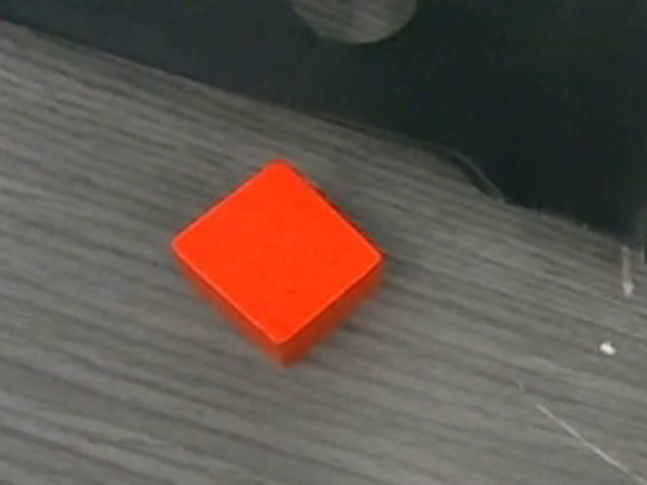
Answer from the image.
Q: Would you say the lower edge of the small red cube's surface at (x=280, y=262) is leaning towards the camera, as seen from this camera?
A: yes
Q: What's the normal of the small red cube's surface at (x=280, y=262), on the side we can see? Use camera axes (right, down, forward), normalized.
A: (-0.03, -0.25, -0.97)
